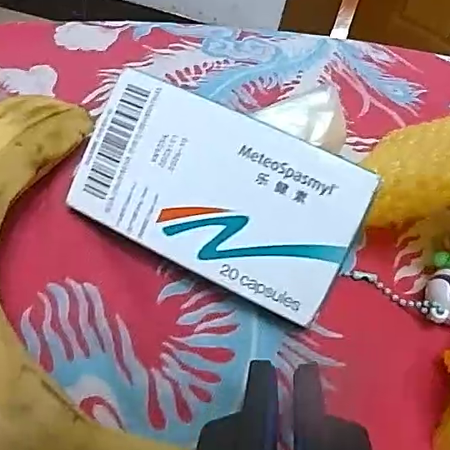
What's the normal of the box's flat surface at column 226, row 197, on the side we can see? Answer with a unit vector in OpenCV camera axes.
[-0.24, 0.01, -0.97]
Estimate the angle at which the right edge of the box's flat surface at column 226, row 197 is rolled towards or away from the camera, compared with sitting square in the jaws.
7° towards the camera
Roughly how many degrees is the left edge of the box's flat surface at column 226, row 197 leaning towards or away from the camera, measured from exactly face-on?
14° away from the camera
